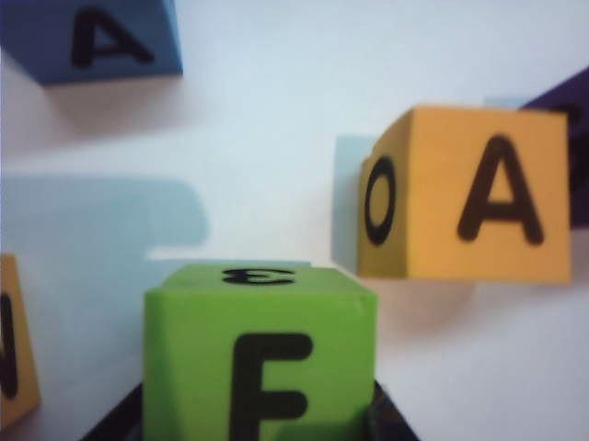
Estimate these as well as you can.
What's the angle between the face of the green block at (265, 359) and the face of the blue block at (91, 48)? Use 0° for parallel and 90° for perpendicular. 85°
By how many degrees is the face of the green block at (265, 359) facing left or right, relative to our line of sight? right by 2°
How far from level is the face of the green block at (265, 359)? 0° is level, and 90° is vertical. 5°
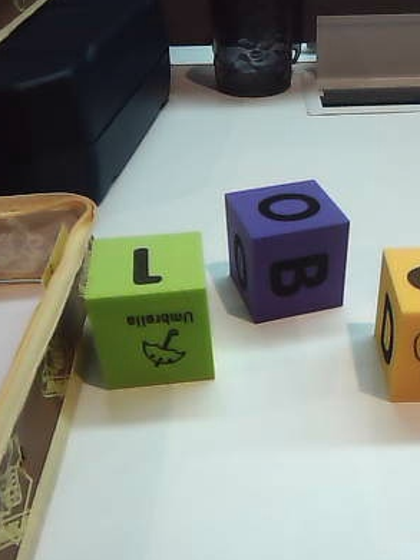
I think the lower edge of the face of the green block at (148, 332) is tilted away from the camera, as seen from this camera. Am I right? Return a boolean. true
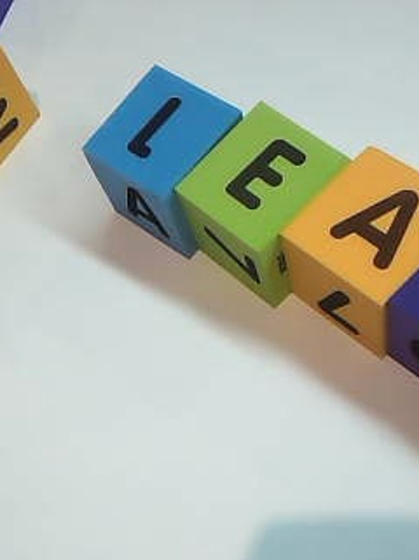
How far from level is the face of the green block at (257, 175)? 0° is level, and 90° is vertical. 0°
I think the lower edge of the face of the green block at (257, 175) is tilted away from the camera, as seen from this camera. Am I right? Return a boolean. false
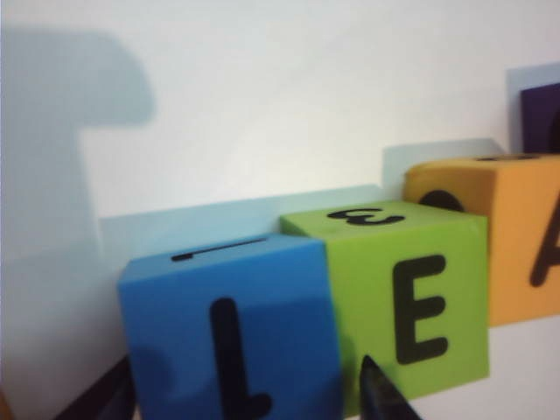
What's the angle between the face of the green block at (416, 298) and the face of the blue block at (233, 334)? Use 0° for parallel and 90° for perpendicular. 6°
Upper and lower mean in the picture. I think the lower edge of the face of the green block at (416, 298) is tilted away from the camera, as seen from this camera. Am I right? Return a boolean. true
